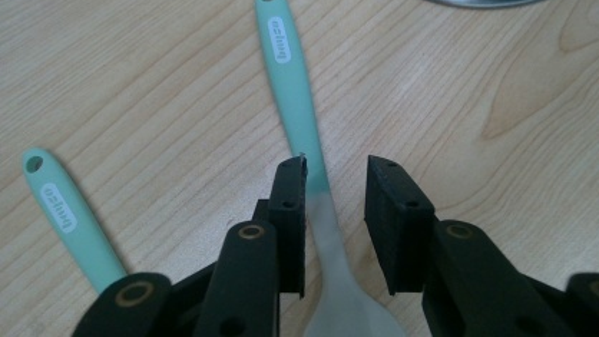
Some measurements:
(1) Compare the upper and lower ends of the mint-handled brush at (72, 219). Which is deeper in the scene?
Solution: upper
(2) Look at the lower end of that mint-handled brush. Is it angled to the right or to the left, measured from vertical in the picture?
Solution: right
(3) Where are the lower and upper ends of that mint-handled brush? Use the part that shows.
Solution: (112, 284) and (29, 149)
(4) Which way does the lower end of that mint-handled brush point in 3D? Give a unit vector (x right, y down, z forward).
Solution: x=0.63, y=0.75, z=-0.20
